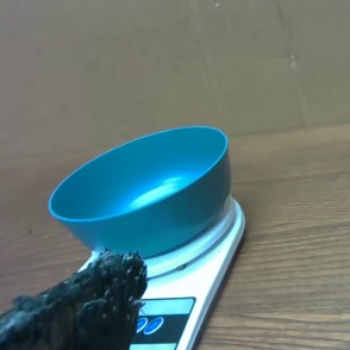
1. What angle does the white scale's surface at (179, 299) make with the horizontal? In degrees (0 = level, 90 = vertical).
5°
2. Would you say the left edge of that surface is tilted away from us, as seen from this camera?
yes
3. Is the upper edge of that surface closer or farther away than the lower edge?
farther away
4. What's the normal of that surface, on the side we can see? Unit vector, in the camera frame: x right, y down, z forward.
(-0.35, -0.80, -0.48)
